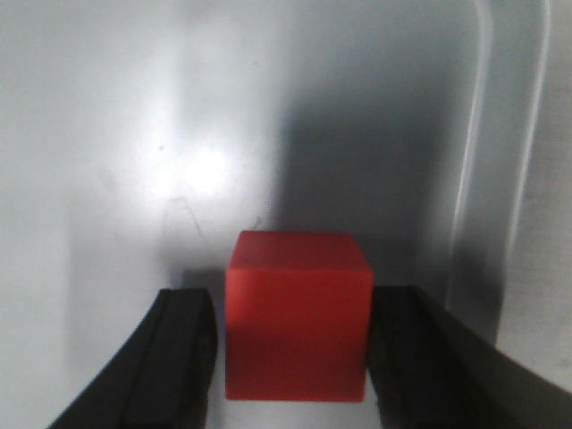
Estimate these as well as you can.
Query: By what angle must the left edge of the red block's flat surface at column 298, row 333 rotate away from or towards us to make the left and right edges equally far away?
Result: turn it 3 degrees away from us
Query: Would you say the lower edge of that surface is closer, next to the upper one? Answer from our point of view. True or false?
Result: false
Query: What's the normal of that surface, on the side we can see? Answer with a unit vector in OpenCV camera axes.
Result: (0.03, 0.20, -0.98)
